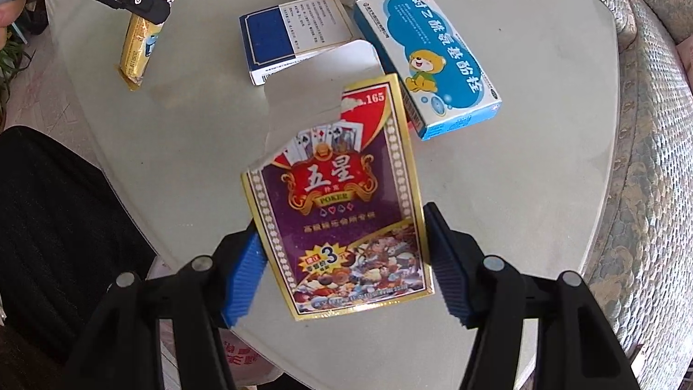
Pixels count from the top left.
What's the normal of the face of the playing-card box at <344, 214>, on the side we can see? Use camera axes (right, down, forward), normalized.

x=0.05, y=0.27, z=-0.96

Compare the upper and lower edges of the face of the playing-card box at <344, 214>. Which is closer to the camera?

Upper.

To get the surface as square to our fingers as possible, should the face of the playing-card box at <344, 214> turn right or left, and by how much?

Turn it left by 4°.

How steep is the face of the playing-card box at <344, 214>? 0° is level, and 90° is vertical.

25°.

